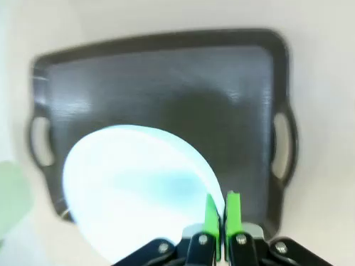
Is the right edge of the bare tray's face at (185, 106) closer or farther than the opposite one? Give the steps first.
Normal (right, down, forward): x=-0.28, y=0.23, z=-0.93
Result: Closer.
